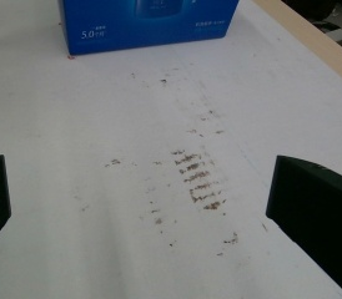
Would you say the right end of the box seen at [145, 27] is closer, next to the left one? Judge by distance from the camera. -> no
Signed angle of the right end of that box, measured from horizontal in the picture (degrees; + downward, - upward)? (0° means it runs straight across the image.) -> -3
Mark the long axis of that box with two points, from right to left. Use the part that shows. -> [235, 22] and [62, 32]
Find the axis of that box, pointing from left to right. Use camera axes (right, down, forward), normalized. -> [0.91, -0.14, 0.38]
